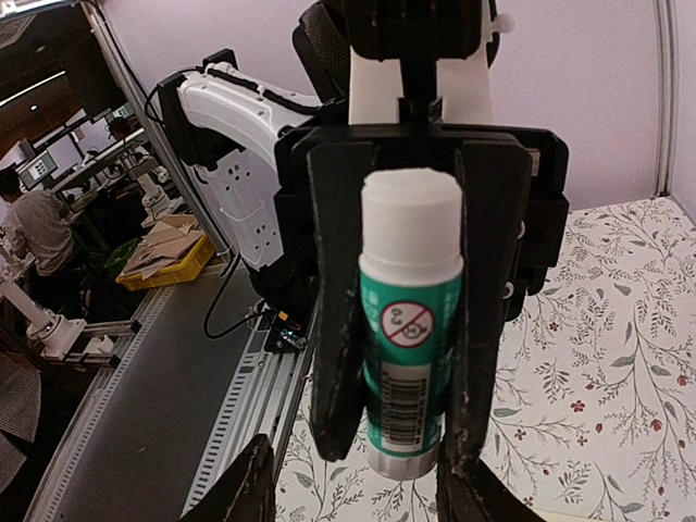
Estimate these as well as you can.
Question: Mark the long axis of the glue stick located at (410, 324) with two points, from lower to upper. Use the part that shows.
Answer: (405, 480) and (408, 169)

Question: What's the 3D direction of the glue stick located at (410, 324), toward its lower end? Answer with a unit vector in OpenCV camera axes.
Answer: (0.07, 0.94, 0.34)

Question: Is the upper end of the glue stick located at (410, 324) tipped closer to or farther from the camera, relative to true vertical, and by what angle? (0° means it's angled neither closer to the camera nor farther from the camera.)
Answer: Farther from the camera by 15 degrees.

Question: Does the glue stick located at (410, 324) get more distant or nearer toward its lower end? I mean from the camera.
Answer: More distant.

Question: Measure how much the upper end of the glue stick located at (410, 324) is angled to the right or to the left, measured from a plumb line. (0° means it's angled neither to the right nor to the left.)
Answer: To the right by 19 degrees.

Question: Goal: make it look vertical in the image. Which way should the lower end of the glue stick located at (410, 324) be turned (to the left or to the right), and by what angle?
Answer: Turn it to the right by 1 degree.

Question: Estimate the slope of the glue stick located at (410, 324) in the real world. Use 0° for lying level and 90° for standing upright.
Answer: 67 degrees.

